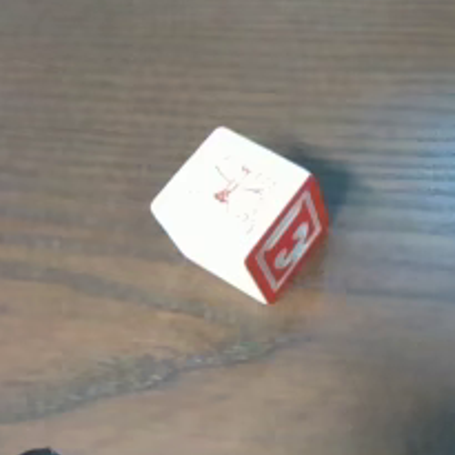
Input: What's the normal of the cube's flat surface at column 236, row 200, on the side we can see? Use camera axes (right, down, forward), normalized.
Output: (-0.29, -0.45, -0.84)
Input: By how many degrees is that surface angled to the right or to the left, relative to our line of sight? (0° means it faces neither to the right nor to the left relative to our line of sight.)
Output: 19 degrees left
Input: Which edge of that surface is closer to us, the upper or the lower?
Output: Lower
